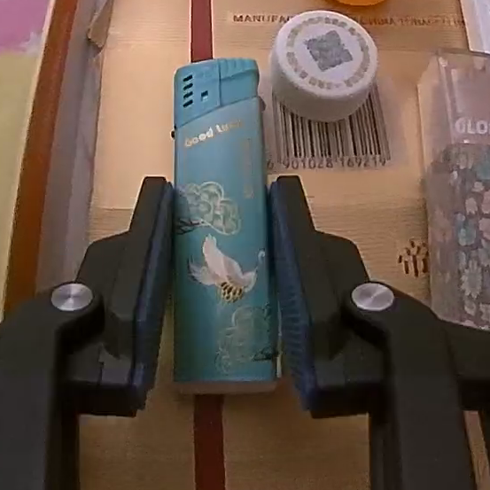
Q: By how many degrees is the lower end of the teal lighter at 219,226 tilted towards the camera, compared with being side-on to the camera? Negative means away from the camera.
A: 20
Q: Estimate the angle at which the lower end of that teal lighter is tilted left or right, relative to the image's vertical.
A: right by 2 deg
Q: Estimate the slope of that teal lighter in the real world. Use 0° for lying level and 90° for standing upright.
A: 2 deg
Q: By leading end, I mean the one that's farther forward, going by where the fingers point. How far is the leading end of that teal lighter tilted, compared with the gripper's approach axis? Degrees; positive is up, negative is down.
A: 38
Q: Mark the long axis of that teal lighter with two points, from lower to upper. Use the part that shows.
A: 226,392 and 214,59
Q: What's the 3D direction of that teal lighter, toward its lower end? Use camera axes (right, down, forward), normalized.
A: x=0.05, y=0.96, z=-0.28
